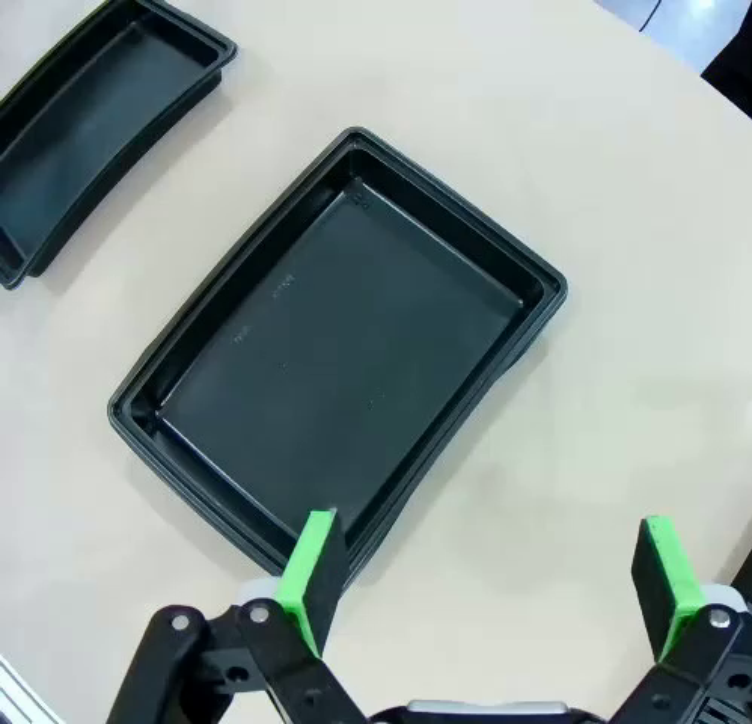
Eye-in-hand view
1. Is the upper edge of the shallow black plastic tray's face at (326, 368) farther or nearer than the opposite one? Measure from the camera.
Farther
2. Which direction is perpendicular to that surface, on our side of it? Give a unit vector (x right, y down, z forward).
[-0.03, -0.18, -0.98]
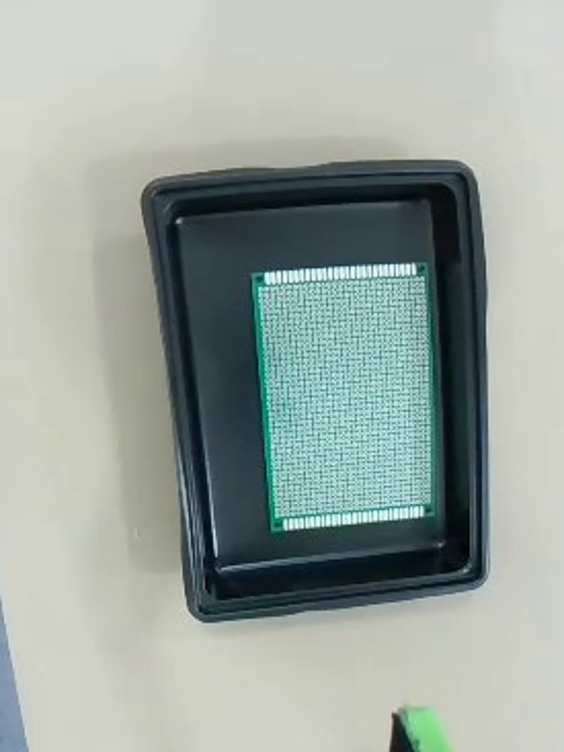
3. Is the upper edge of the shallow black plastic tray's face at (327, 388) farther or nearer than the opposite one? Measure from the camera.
Nearer
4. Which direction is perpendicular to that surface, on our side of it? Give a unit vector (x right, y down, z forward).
[0.12, 0.13, -0.98]
